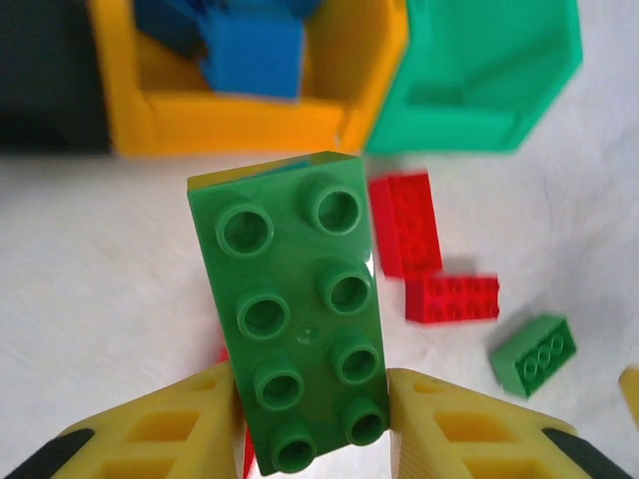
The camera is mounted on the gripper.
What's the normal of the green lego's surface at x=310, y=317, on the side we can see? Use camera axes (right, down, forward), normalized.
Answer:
[0.27, 0.24, -0.93]
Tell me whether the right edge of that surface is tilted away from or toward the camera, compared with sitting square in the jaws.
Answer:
Away from the camera.
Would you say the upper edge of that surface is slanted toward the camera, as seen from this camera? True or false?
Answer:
True.
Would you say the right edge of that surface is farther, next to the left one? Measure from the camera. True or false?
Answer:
True.
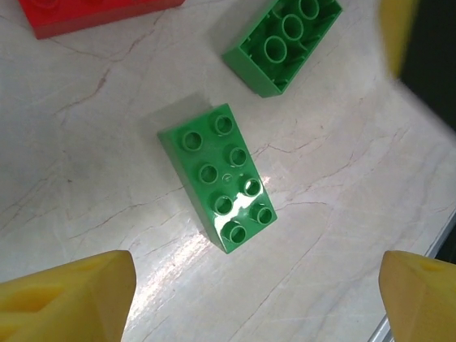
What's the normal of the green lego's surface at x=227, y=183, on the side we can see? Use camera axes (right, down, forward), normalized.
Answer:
[0.43, 0.07, -0.90]
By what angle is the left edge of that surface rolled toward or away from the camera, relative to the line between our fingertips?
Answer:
Toward the camera by 30°.
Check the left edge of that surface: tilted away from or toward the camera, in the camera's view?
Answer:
Toward the camera.
